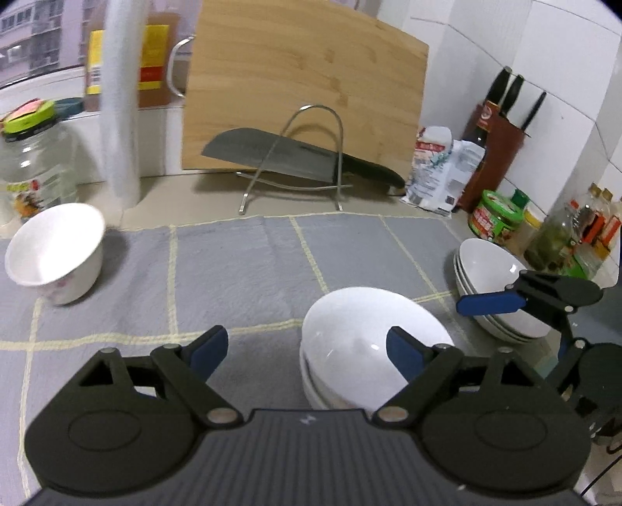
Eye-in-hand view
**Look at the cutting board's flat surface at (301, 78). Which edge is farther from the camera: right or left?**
Right

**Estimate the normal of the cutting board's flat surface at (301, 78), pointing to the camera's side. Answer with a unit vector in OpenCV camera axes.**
x=0.42, y=0.39, z=-0.82

